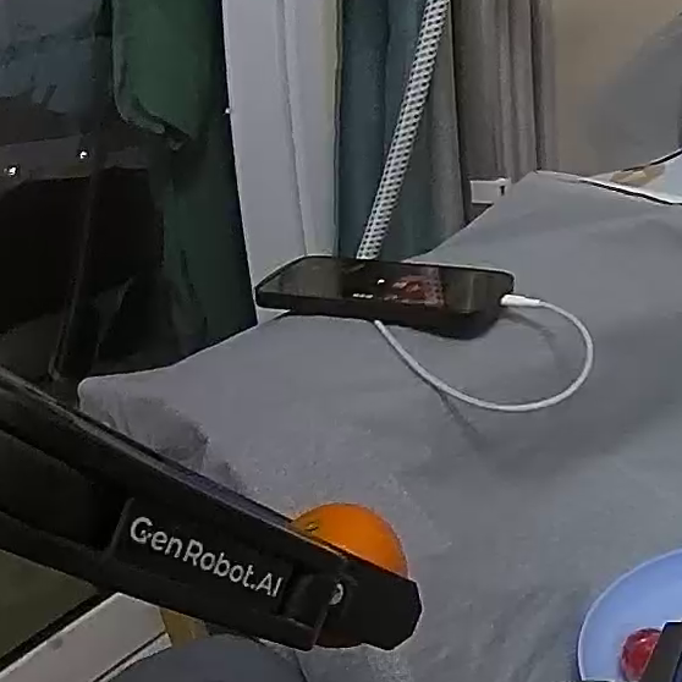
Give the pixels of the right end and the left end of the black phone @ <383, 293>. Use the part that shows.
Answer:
<509, 308> and <257, 278>
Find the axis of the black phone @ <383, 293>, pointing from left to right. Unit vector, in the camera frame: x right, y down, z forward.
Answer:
x=0.88, y=0.12, z=-0.46
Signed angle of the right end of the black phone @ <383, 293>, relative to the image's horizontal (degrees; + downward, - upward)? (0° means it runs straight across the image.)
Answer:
7
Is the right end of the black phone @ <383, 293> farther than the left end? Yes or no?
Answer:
No
